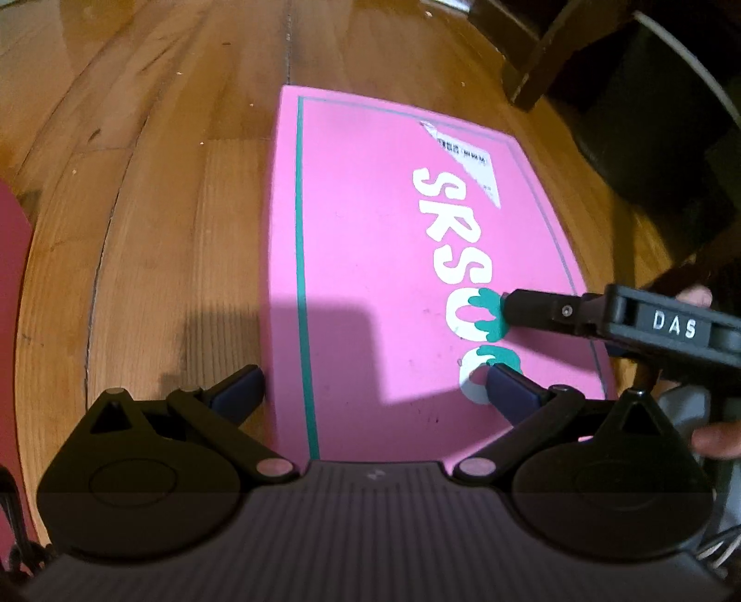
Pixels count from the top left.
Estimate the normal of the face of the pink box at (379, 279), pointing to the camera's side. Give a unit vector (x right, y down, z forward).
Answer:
(0.29, -0.39, -0.87)
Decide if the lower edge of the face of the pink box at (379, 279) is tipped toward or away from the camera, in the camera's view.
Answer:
toward
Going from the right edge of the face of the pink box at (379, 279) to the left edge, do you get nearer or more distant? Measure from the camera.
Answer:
nearer
